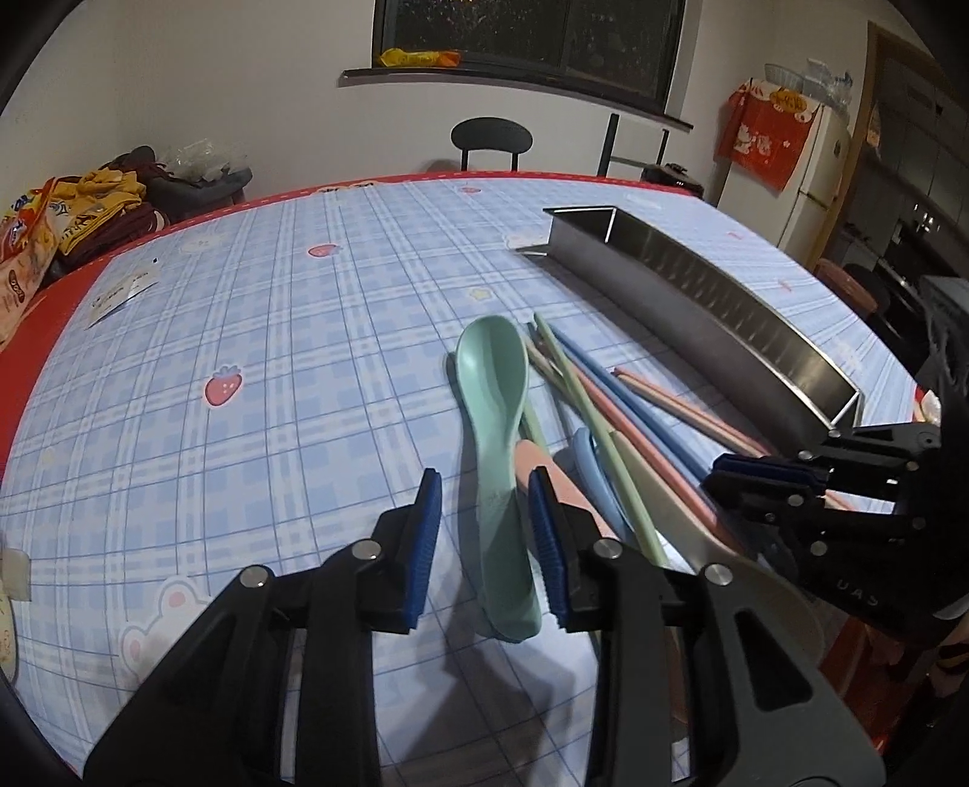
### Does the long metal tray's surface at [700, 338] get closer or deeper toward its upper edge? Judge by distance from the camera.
closer

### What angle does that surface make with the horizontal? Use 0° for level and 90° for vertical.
83 deg

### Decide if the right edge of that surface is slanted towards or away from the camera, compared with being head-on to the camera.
towards

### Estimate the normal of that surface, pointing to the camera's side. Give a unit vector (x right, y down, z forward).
[-0.84, 0.42, -0.33]

